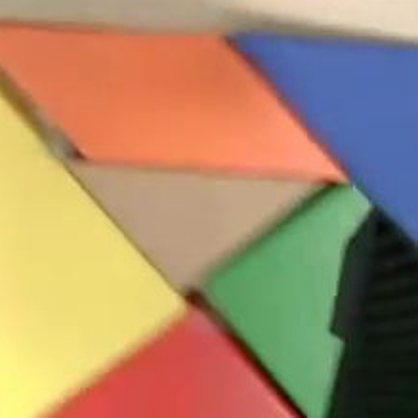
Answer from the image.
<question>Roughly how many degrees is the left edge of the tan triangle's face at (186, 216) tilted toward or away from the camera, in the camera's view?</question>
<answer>2° away from the camera</answer>
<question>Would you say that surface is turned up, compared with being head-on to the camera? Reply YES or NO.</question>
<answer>NO</answer>
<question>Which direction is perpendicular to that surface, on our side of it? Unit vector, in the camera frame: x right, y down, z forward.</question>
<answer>[-0.01, 0.27, -0.96]</answer>
